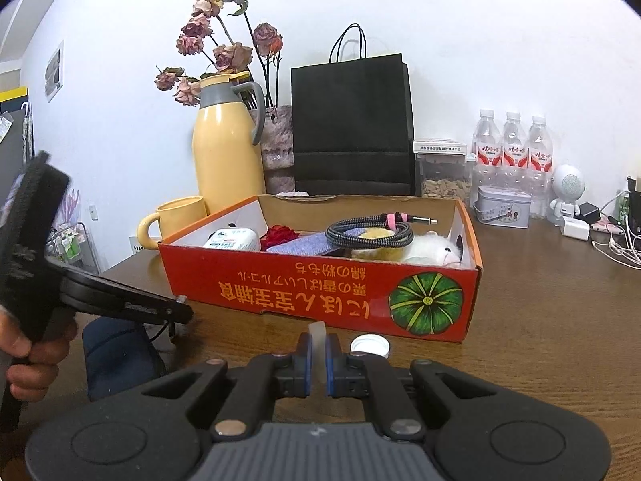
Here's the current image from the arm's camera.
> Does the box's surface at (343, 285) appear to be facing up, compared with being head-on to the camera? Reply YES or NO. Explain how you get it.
Normal (right, down, forward): [-0.35, 0.39, -0.85]
Result: NO
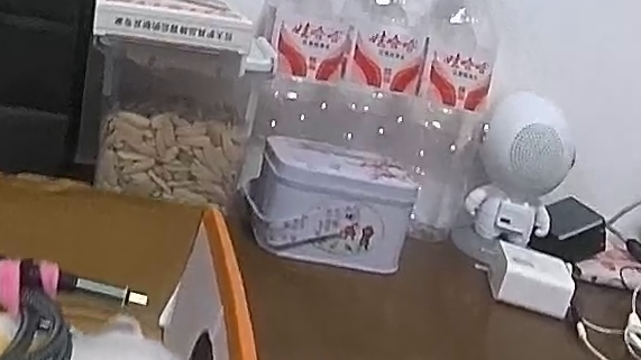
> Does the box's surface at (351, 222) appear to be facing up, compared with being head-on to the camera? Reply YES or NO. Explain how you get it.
Normal (right, down, forward): [0.27, 0.25, -0.93]
Result: NO
